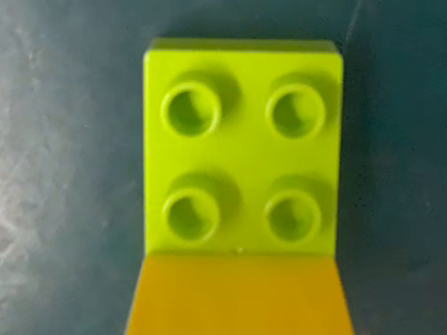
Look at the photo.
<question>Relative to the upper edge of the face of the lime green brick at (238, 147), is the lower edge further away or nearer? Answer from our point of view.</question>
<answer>further away</answer>
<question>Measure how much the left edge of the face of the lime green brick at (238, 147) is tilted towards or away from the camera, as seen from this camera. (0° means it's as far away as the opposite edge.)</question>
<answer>towards the camera by 3°</answer>
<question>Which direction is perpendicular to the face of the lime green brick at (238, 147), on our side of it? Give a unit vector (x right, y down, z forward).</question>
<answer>(0.03, 0.29, -0.96)</answer>
